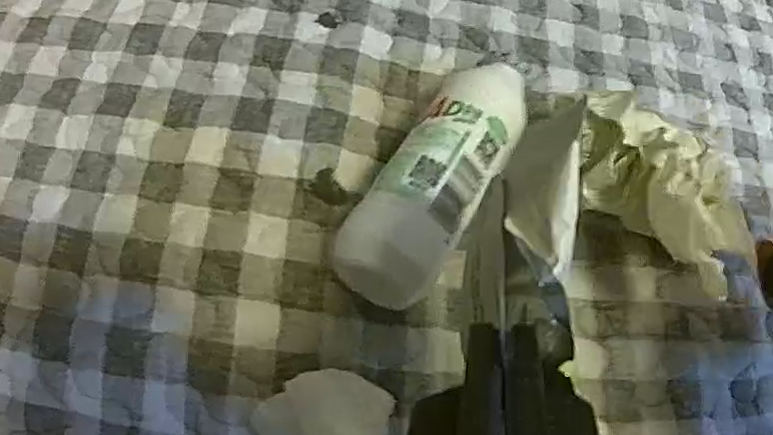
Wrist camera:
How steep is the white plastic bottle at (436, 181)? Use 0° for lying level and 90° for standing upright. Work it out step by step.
Ends: upper (510, 65); lower (364, 298)
Axis, lower to upper (right, down, forward): [0.49, -0.76, 0.41]
Up: [0.13, -0.42, -0.90]
Result: 1°
